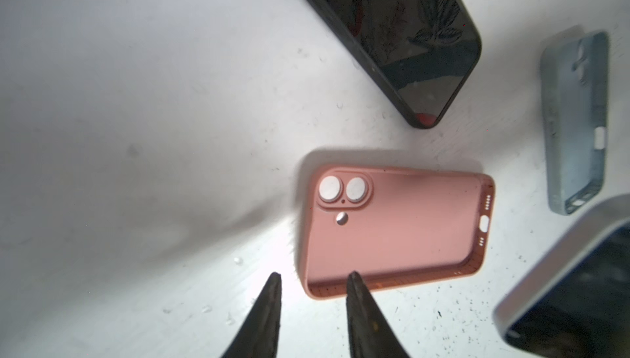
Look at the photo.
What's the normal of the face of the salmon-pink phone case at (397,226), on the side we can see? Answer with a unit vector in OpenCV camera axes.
(0.34, 0.20, -0.92)
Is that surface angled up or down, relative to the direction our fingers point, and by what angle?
20° up.
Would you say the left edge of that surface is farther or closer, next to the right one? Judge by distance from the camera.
Closer.
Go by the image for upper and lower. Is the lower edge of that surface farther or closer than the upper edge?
Farther.
